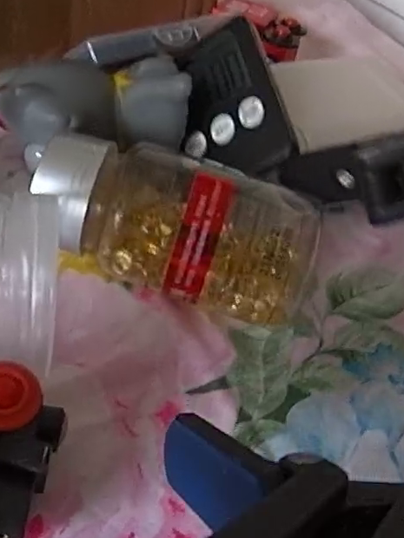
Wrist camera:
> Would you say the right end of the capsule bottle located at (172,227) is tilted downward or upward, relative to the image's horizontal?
Down
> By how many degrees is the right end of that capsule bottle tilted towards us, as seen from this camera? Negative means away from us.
4
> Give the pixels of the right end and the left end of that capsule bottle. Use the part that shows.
(311,275) and (31,182)
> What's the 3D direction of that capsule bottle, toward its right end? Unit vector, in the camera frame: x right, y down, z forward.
[0.95, 0.32, -0.01]
